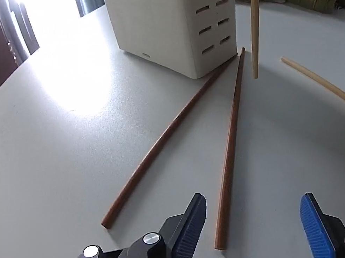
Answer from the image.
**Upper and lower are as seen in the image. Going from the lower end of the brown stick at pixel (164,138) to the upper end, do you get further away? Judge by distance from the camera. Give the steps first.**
Ends: upper (234,55); lower (105,227)
Axis, lower to upper (right, down, forward): [0.55, -0.70, 0.45]
Result: Yes.

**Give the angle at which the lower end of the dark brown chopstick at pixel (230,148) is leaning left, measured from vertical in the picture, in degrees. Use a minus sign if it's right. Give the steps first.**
Ends: lower (221,249); upper (243,47)
Result: 6

